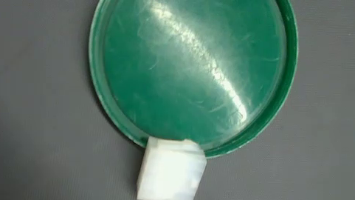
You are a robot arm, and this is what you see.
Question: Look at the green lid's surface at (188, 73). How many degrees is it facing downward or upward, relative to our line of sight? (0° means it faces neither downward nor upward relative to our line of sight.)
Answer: Up by 4°.

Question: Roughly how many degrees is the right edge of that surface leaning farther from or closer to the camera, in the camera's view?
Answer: Farther by 12°.

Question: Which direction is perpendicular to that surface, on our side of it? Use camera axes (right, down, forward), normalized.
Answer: [0.19, -0.02, -0.98]

